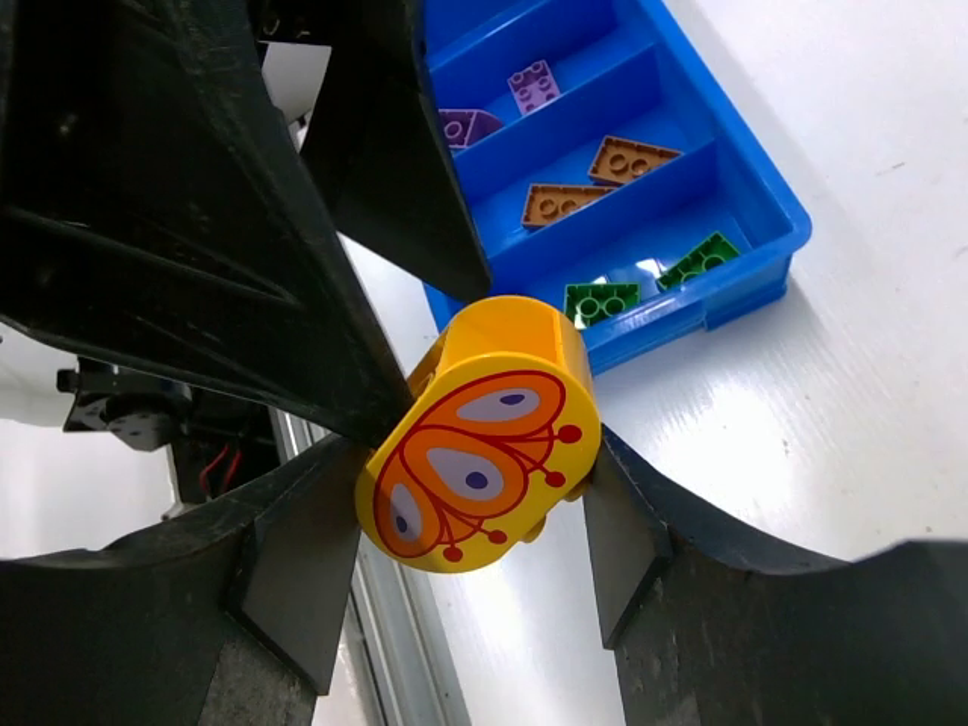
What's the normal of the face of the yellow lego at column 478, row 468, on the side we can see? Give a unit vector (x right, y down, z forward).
x=-0.05, y=0.43, z=-0.90
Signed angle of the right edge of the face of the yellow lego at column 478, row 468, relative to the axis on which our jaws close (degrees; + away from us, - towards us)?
-1
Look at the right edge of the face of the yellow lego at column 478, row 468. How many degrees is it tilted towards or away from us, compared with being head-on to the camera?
4 degrees towards us
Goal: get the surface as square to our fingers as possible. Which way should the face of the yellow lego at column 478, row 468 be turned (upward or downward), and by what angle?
Turn it 25 degrees downward
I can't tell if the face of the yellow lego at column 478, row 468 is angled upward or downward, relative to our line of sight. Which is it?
Downward
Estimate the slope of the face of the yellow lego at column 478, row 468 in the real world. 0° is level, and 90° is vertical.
45 degrees
